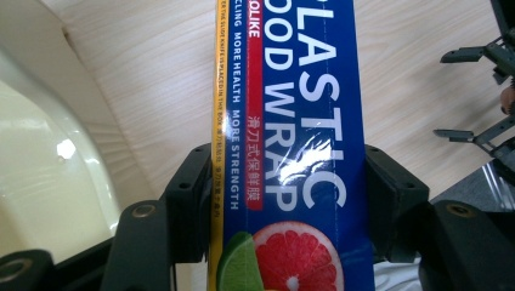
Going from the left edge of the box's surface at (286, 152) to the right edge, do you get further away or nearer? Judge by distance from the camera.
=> Further away
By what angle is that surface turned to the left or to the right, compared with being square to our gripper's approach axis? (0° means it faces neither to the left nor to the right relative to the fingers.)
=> 6° right
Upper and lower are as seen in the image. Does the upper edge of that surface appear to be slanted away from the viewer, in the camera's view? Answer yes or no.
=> Yes
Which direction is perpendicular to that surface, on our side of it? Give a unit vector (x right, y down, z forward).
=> [0.09, -0.24, -0.97]
